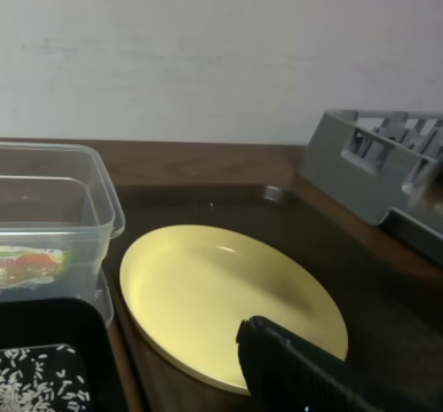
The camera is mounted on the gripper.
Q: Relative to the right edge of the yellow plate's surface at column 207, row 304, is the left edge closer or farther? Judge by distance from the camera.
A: closer
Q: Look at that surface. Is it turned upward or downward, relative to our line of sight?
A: upward
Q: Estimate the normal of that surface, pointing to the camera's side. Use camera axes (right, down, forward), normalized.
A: [0.29, -0.83, -0.48]
